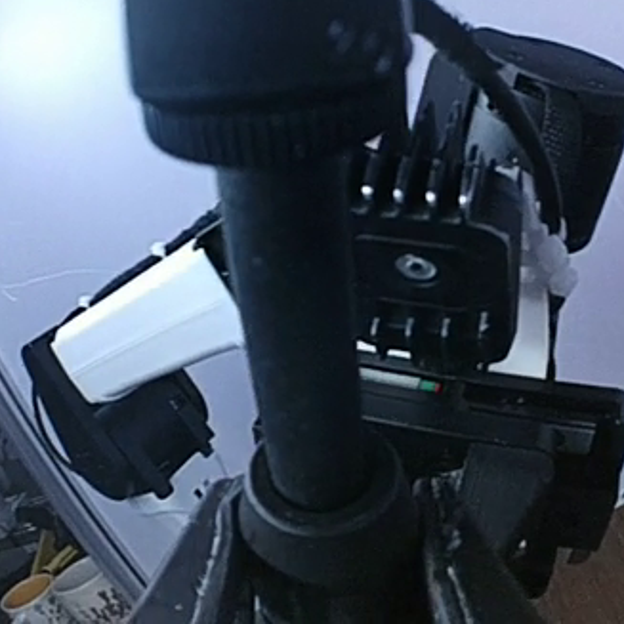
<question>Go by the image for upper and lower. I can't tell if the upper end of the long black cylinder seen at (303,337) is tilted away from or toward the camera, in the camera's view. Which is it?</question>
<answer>Toward the camera.</answer>
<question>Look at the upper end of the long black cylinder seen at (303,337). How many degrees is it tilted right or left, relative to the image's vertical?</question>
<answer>Left by 7 degrees.</answer>
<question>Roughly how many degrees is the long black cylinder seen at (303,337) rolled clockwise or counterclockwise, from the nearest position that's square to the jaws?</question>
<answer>Counterclockwise by 3 degrees.</answer>
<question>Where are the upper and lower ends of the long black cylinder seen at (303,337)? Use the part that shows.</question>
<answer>(282,163) and (325,510)</answer>
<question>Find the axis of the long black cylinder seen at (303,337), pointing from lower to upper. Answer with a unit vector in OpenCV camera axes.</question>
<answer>(-0.09, -0.83, -0.55)</answer>
